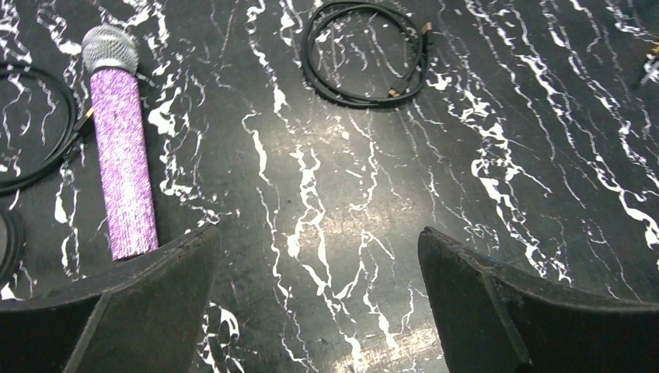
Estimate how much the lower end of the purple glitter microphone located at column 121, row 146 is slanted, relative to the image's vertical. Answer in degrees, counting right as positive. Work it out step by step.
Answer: Ends: lower column 135, row 256; upper column 106, row 25
Result: 7
